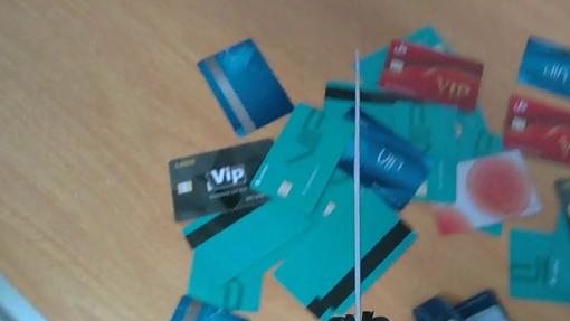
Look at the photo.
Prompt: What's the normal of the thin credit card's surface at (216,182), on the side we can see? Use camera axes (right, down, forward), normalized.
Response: (-0.12, -0.39, -0.91)

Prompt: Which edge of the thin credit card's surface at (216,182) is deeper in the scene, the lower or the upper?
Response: the upper edge

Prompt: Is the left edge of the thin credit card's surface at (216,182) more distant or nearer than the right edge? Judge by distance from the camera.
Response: more distant

